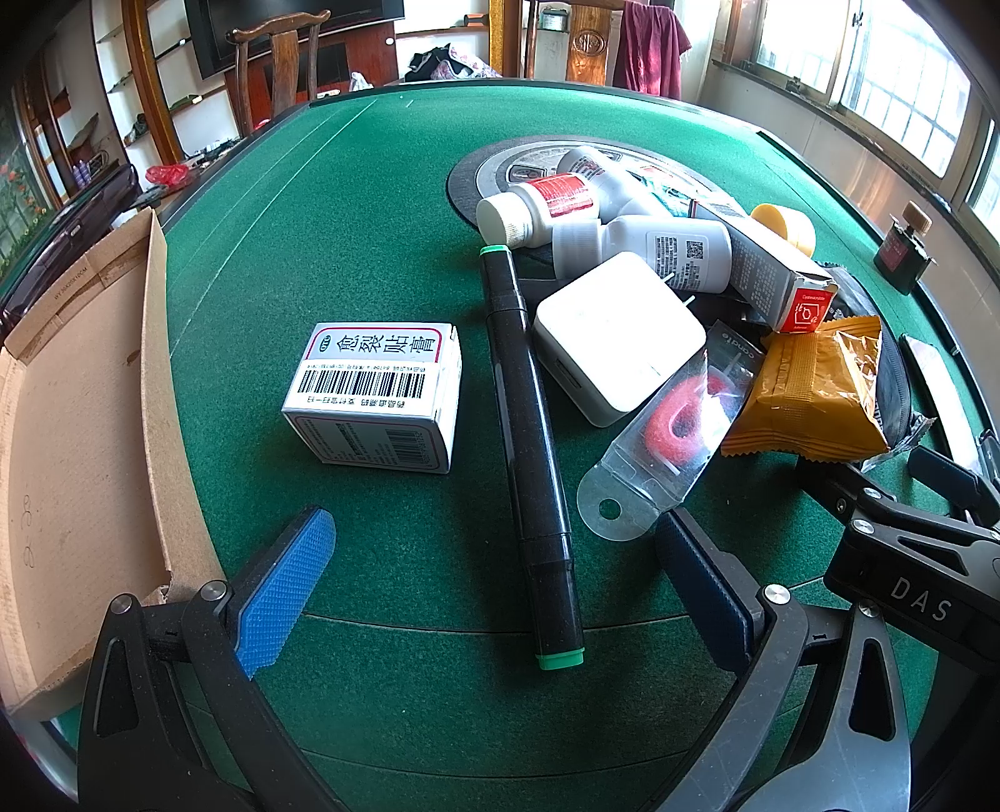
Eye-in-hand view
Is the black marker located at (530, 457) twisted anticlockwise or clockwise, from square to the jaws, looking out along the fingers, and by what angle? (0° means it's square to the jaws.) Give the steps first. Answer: Ends: upper (490, 245); lower (564, 667)
Axis, lower to upper (right, down, forward): [-0.14, -0.90, 0.42]
Fingers: [-0.02, -0.26, 0.97]
Result: 10° anticlockwise
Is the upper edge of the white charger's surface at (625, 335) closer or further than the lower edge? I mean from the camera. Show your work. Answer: Normal (right, down, forward): [0.07, -0.26, -0.96]
Result: Further
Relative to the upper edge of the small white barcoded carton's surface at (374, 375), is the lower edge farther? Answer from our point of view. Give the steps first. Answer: Normal (right, down, forward): [0.02, -0.52, -0.85]
Result: No
